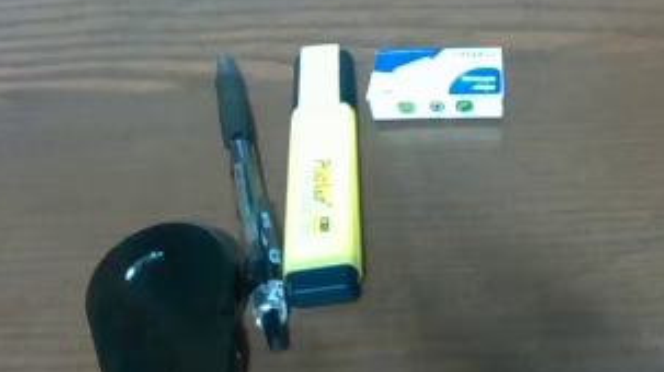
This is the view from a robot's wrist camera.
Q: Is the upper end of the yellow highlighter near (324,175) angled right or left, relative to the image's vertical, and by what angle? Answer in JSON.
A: {"direction": "left", "degrees": 1}
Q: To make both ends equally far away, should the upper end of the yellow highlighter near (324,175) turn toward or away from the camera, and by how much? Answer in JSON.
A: {"turn": "toward", "degrees": 40}
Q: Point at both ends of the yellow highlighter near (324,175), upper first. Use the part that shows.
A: (323,44) and (326,306)
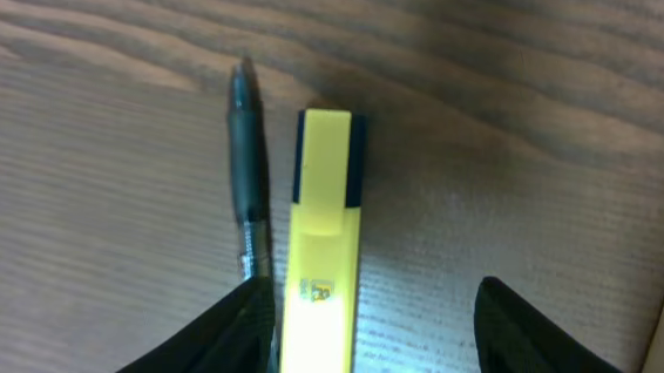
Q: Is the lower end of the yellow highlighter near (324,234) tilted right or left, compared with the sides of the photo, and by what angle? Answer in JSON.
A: {"direction": "left", "degrees": 3}
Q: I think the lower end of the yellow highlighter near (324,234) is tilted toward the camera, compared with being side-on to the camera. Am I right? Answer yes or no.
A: no
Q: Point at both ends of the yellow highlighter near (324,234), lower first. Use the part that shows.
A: (316,372) and (331,110)
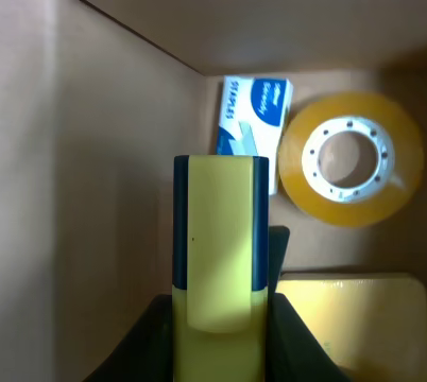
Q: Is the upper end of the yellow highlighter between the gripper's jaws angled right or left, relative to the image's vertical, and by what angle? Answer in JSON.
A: {"direction": "none", "degrees": 0}
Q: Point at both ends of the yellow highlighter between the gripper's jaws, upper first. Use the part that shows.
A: (219,156) and (221,381)
